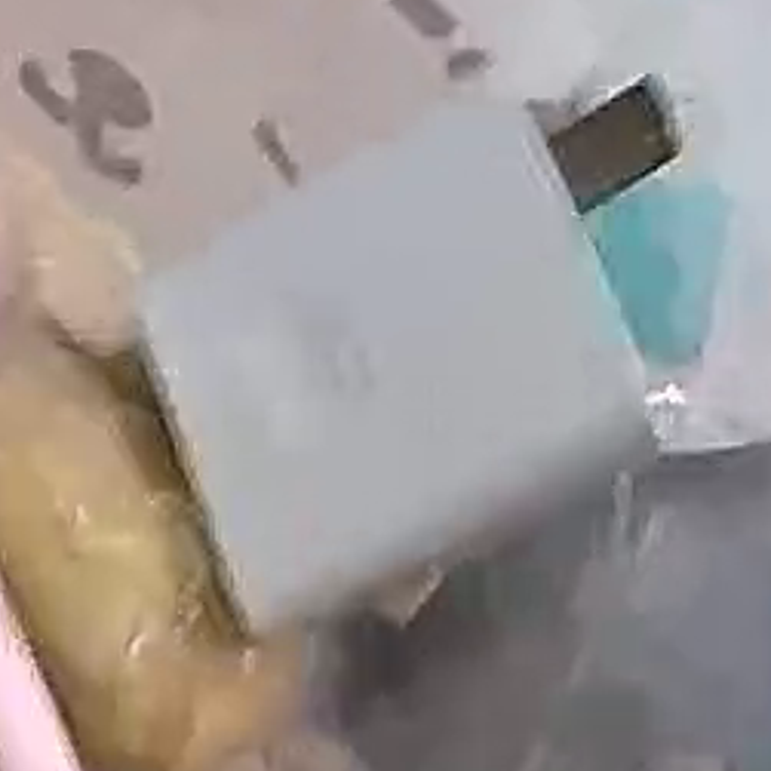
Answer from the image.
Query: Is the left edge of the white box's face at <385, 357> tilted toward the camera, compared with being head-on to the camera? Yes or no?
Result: No
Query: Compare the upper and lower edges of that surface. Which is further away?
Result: Upper
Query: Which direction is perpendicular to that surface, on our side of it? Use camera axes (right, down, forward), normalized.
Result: x=-0.20, y=-0.14, z=-0.97
